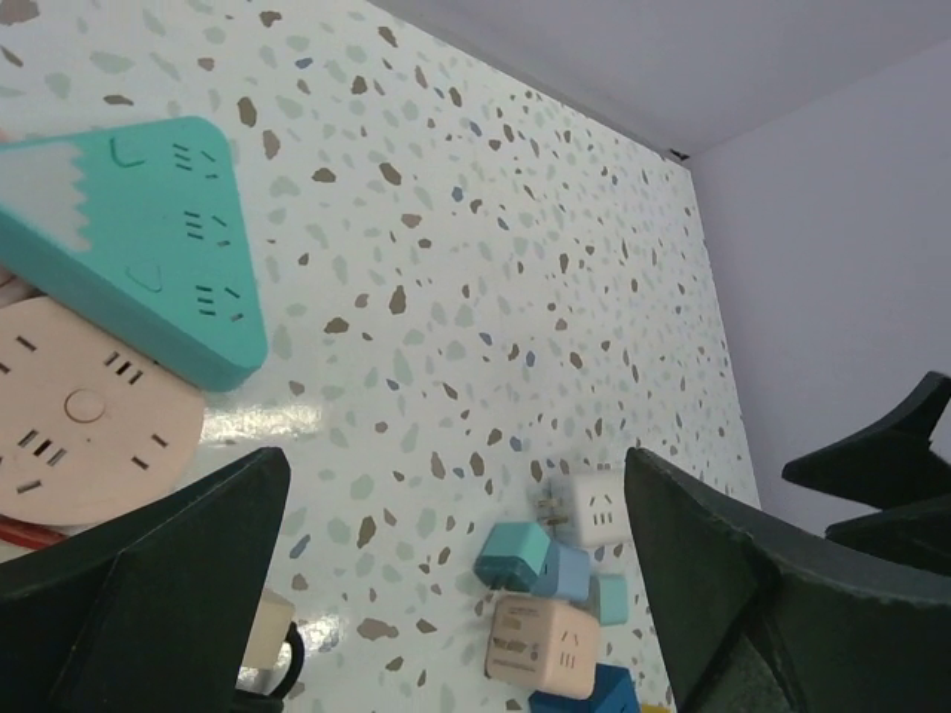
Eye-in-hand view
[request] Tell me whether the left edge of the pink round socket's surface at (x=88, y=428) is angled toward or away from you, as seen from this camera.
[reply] Toward.
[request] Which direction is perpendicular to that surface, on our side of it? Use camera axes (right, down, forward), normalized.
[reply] x=0.71, y=-0.22, z=-0.67
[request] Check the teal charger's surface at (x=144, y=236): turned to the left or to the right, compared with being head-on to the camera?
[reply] Right.
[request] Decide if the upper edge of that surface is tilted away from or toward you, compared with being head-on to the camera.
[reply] Away.
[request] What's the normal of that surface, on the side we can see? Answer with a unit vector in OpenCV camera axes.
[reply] x=0.75, y=-0.39, z=-0.54
